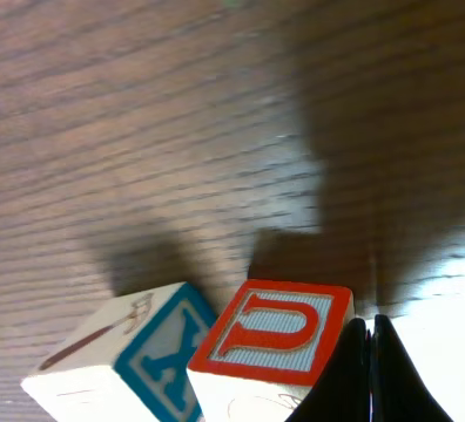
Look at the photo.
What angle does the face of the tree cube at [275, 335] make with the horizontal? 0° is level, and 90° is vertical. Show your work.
Normal (right, down, forward): x=-0.23, y=-0.81, z=-0.53
Up: x=-0.43, y=0.49, z=-0.76
Result: 84°.

